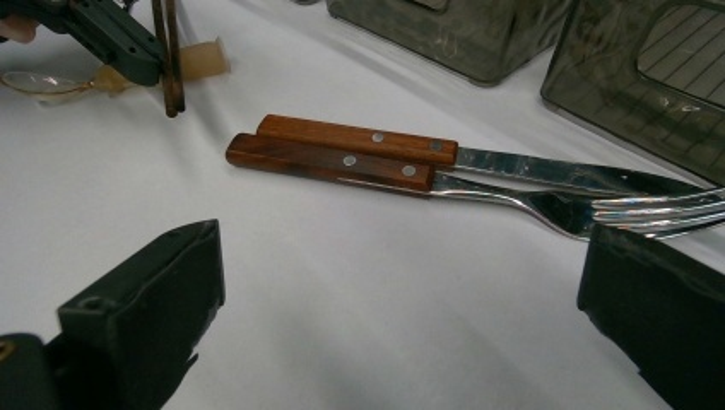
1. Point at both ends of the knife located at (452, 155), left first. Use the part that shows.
(257, 124) and (699, 196)
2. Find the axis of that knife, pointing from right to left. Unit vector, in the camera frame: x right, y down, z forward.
x=-0.97, y=-0.19, z=0.17
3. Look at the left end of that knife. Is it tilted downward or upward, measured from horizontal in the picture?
Upward
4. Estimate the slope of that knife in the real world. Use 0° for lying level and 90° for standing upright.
3 degrees
